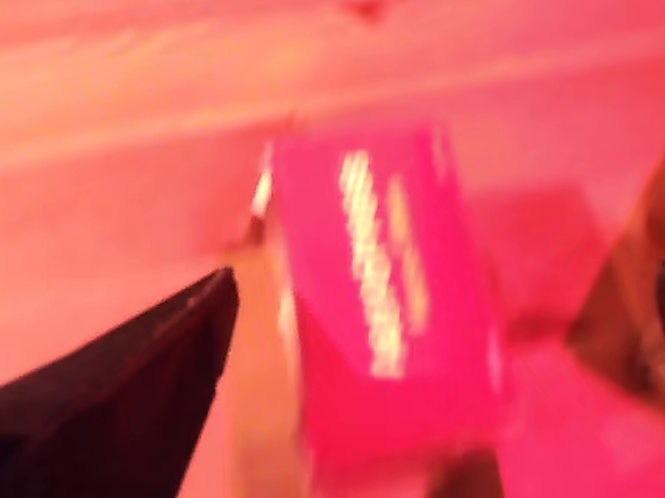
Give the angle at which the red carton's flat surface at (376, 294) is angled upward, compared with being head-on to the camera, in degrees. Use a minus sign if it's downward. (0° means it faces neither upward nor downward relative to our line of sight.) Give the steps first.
Normal (right, down, forward): x=-0.01, y=-0.42, z=-0.91
Result: 21
